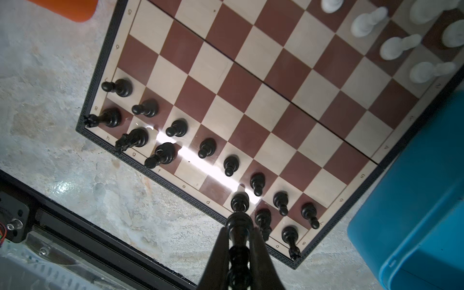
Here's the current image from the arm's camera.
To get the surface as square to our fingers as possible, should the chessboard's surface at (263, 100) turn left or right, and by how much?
Turn it right by 5 degrees.
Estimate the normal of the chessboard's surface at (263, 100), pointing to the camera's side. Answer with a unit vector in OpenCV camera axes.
x=-0.11, y=0.25, z=-0.96
